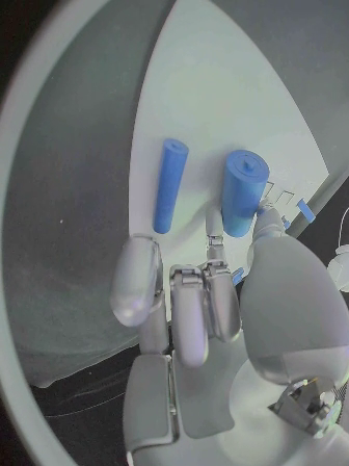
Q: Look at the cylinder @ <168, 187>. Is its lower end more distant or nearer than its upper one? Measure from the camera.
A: more distant
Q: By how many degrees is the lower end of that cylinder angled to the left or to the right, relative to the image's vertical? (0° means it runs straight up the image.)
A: left by 10°
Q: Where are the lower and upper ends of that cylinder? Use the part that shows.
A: <161, 233> and <178, 141>
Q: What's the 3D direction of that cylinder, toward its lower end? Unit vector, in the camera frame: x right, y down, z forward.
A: (-0.16, 0.70, 0.70)
